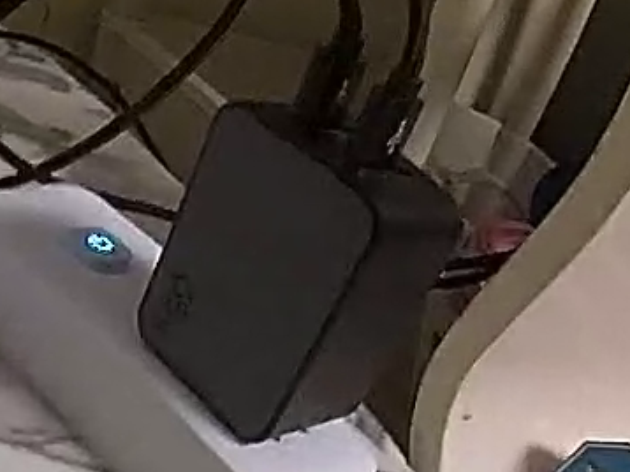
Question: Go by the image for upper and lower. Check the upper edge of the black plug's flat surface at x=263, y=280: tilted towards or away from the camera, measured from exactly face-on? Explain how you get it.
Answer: Normal (right, down, forward): (-0.54, 0.12, -0.83)
Result: Towards.

